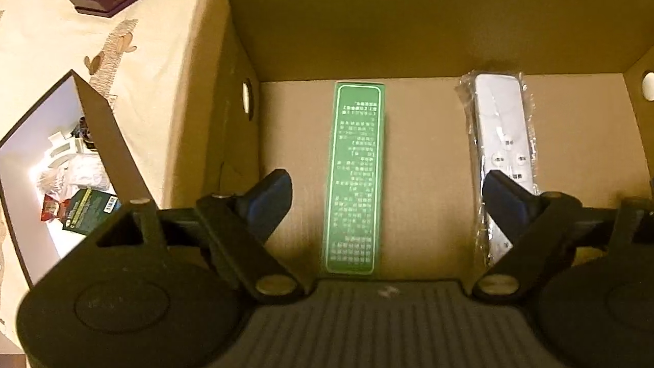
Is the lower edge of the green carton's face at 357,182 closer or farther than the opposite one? closer
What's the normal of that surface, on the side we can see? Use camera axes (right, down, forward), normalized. (-0.07, -0.19, -0.98)
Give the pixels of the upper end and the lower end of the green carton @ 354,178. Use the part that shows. 362,81 and 347,276
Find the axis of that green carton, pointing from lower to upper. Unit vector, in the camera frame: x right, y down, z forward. (0.10, -0.98, 0.19)
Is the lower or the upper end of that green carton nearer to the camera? lower
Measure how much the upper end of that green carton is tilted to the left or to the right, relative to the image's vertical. 4° right
